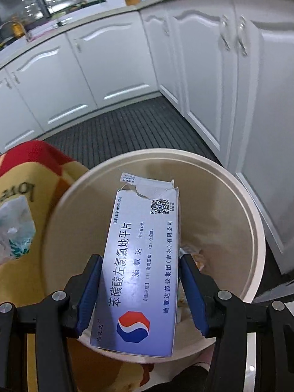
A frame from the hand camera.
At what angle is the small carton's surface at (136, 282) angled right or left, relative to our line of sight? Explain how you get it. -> Normal (right, down, forward): x=-0.12, y=-0.64, z=-0.76
Result: Left by 10 degrees.
